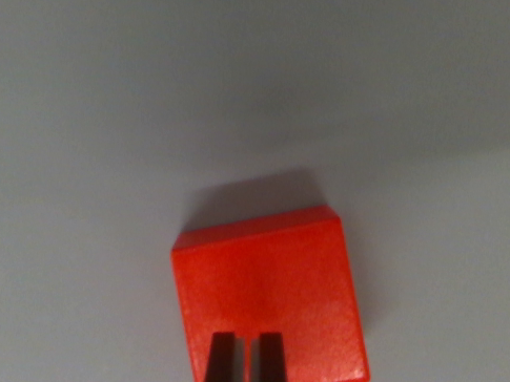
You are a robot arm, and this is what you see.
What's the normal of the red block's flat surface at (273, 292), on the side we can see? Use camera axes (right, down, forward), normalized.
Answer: [0.03, 0.10, -0.99]
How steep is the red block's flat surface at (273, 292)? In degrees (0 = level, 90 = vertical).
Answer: 1°
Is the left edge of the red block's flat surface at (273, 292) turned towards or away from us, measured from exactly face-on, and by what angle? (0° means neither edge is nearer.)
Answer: 3° towards
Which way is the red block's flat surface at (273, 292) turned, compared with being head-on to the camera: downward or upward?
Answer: down
